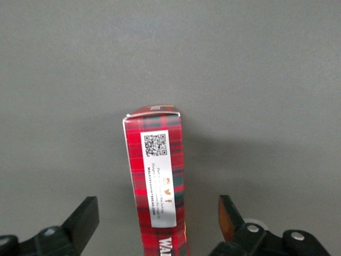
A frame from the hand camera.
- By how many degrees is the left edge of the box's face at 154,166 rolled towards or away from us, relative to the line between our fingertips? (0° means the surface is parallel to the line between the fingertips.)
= 1 degree towards
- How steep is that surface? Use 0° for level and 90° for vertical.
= 3 degrees
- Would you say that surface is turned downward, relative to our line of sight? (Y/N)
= Y
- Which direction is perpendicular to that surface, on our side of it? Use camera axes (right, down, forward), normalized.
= x=0.01, y=0.13, z=-0.99
